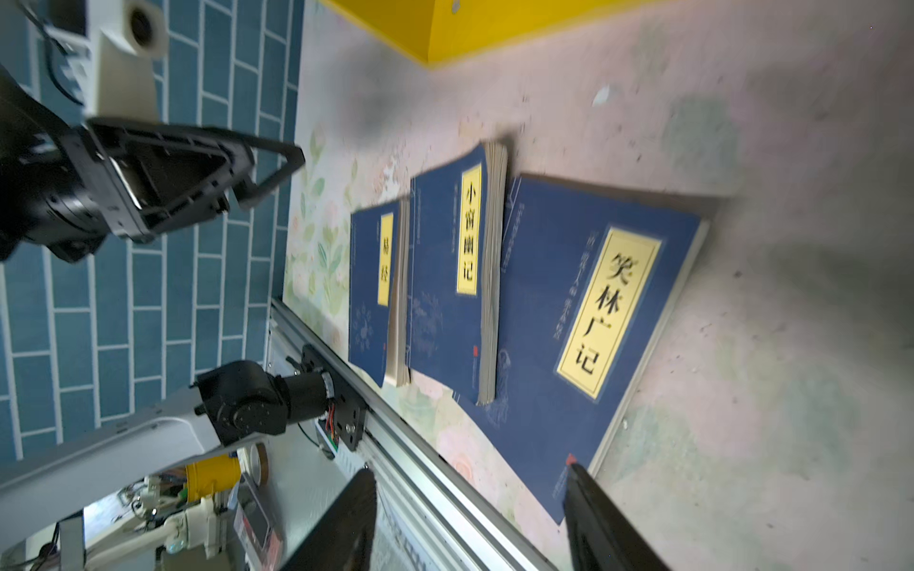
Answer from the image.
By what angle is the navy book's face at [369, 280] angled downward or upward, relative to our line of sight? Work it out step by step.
Normal (right, down, forward): x=-0.78, y=-0.03, z=-0.63
Result: 4° up
